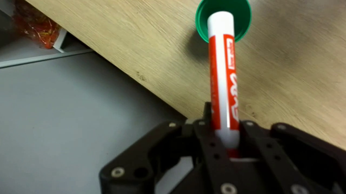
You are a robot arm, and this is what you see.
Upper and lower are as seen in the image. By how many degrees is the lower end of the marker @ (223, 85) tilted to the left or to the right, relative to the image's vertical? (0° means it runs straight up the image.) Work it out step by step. Ends: lower (228, 156); upper (219, 11)
Result: right by 3 deg
